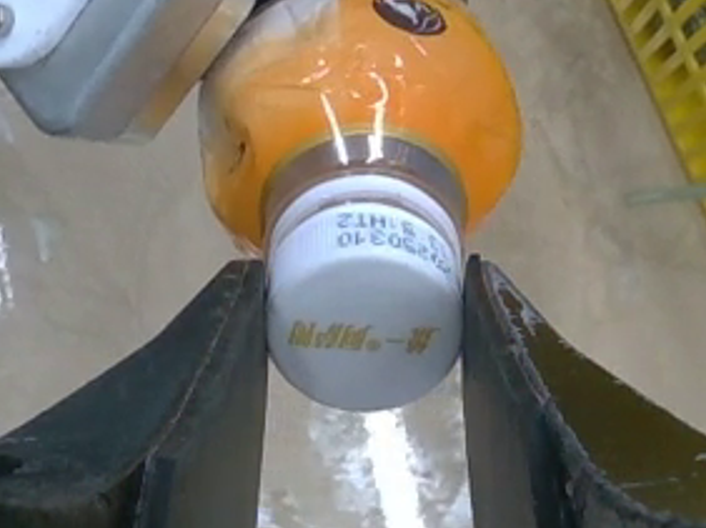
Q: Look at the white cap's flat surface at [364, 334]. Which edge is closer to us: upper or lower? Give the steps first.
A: Normal (right, down, forward): x=0.08, y=0.58, z=-0.81
Result: Upper.
